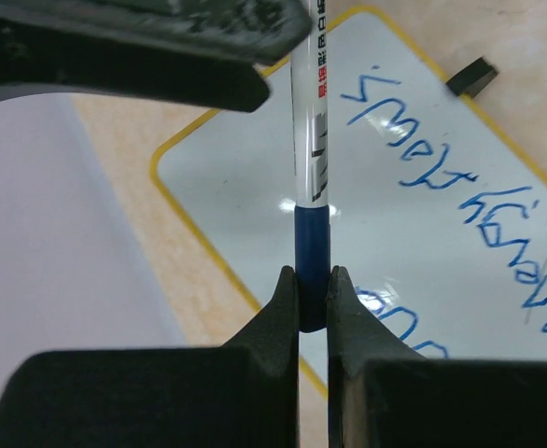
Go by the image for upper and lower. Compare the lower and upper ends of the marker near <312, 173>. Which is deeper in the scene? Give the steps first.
Ends: lower <314, 331>; upper <309, 0>
Axis, upper to lower (right, down, forward): [0.04, 0.96, 0.28]
Result: Lower.

